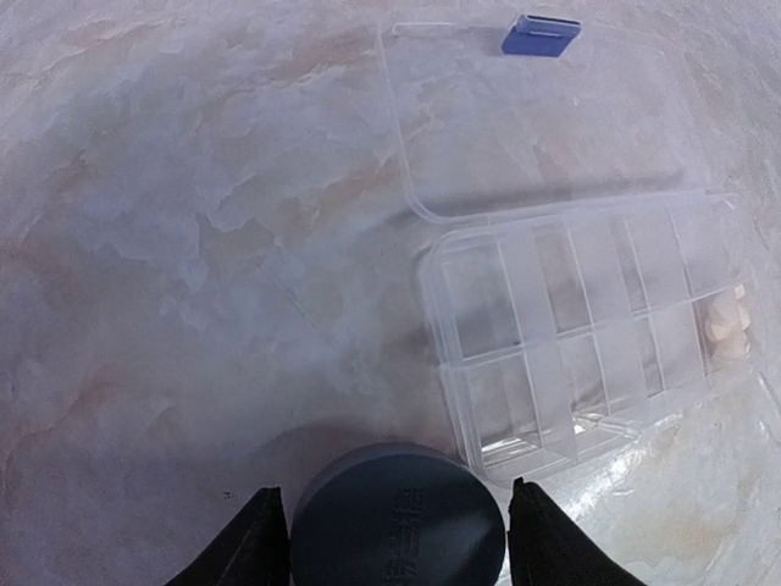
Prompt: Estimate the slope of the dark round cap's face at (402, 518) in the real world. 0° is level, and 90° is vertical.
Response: 5 degrees.

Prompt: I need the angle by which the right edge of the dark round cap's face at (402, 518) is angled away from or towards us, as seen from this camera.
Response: 7 degrees away from us.

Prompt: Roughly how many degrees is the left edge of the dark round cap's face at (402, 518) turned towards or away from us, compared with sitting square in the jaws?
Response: 6 degrees towards us.

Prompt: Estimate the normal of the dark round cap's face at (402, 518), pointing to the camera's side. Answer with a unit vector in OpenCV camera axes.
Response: (0.10, -0.29, -0.95)

